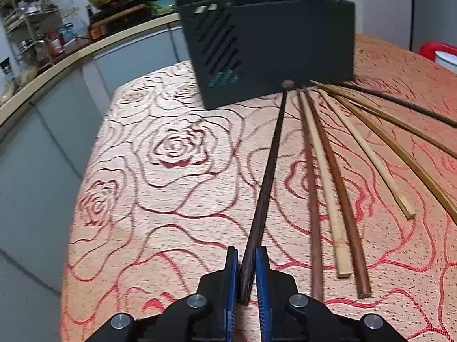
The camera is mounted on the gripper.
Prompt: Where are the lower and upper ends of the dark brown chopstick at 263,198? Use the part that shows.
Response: 238,304 and 285,92

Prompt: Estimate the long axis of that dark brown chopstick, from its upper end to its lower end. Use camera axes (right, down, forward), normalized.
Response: (-0.26, 0.67, -0.69)

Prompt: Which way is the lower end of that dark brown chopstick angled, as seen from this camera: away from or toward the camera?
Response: toward

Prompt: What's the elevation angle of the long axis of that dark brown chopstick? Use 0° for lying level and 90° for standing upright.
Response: 1 deg

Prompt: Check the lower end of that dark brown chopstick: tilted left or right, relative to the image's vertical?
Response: left

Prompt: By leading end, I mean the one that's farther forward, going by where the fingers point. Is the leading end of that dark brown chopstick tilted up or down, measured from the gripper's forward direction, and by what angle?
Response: 34 deg up

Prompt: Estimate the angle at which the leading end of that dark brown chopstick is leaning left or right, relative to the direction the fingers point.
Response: 15 deg right

